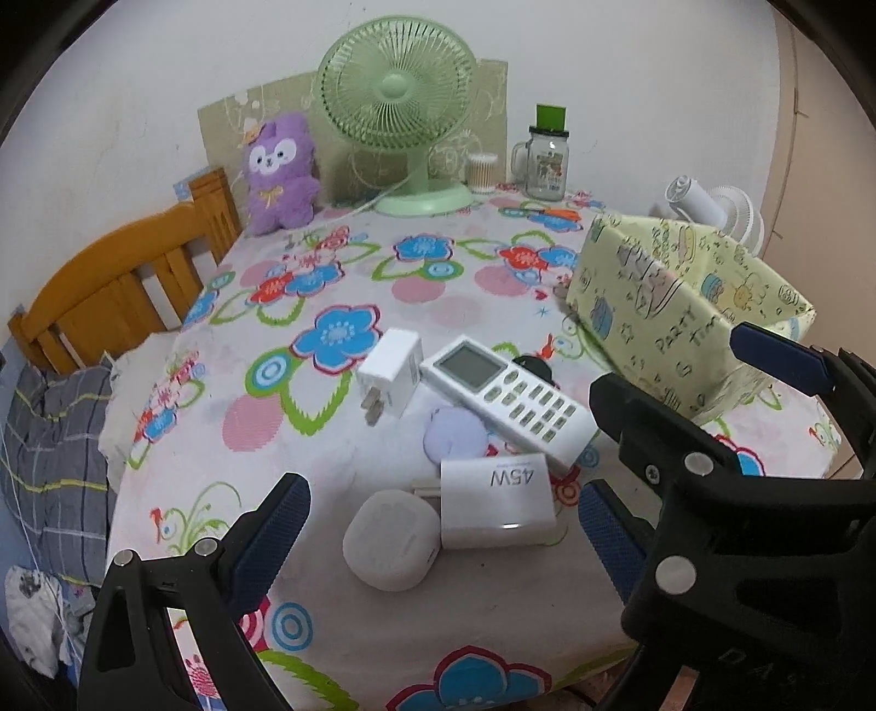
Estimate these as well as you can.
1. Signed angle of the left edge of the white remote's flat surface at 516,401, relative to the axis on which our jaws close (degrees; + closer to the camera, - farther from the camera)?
-5
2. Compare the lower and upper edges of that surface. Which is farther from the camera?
the upper edge
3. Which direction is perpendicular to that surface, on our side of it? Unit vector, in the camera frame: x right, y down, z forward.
x=-0.07, y=-0.72, z=-0.69
